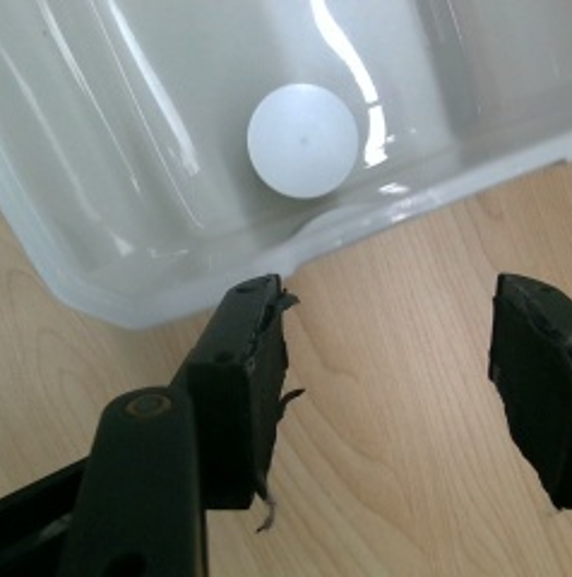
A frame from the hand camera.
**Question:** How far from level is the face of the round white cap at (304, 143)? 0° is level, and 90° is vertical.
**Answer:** 2°

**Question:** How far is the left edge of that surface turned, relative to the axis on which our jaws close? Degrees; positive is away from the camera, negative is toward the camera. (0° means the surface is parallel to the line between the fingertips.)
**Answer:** -9

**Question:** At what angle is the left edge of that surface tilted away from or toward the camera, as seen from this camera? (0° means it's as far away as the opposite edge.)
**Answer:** toward by 5°

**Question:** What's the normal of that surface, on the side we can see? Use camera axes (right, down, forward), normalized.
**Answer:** x=0.05, y=0.18, z=-0.98

